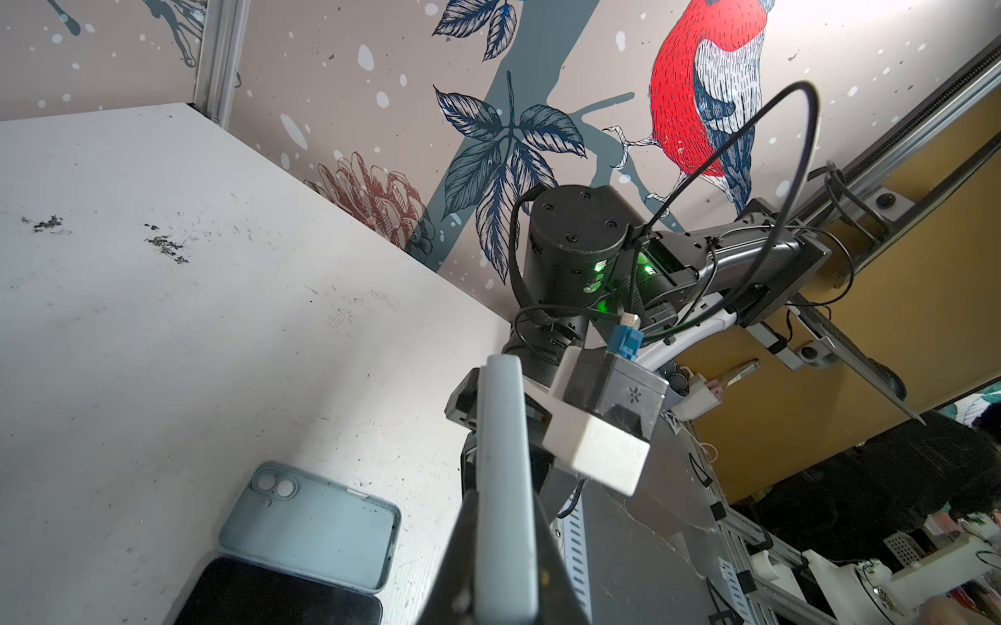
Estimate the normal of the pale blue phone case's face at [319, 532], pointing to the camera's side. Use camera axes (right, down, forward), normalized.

(0.57, -0.66, -0.50)

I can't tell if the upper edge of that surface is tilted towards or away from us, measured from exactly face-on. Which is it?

away

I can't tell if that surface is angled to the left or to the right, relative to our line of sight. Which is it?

right

